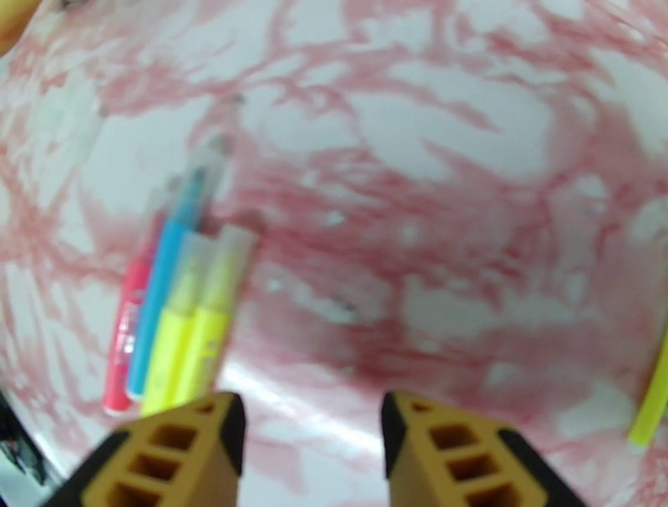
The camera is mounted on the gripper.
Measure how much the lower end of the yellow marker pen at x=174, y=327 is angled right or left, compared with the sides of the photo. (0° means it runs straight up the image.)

Left by 15°

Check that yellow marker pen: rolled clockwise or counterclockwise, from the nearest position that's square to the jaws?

Clockwise

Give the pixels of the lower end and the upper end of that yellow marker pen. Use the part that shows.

x=153, y=418 and x=202, y=235

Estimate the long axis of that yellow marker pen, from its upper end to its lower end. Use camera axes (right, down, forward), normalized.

(-0.34, 0.94, 0.01)

